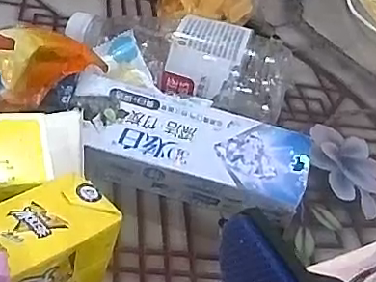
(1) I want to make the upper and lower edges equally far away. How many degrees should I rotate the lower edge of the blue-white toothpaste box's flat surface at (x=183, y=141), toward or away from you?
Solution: Turn it 29 degrees away from me.
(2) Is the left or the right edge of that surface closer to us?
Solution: The left edge.
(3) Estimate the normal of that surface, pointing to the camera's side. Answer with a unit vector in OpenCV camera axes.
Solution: (0.19, -0.47, -0.86)
